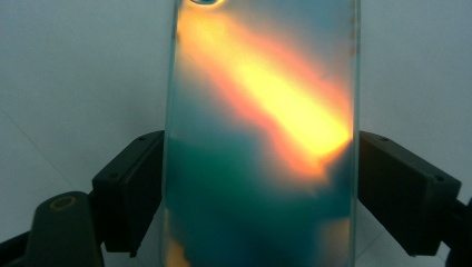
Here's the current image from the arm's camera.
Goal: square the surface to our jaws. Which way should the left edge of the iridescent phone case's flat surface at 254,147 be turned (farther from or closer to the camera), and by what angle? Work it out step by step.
Normal (right, down, forward): x=-0.02, y=-0.04, z=-1.00
Line between the fingertips: x=1.00, y=0.01, z=0.01
Result: turn it 2 deg closer to the camera
